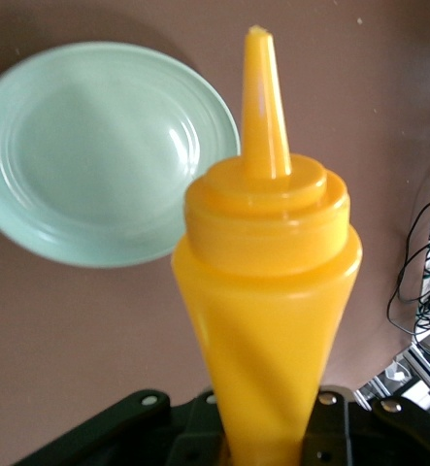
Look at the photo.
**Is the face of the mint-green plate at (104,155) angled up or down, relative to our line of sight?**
Down

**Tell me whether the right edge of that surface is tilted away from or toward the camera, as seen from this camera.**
Away

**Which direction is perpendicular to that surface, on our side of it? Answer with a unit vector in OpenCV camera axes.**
x=0.35, y=0.61, z=-0.71

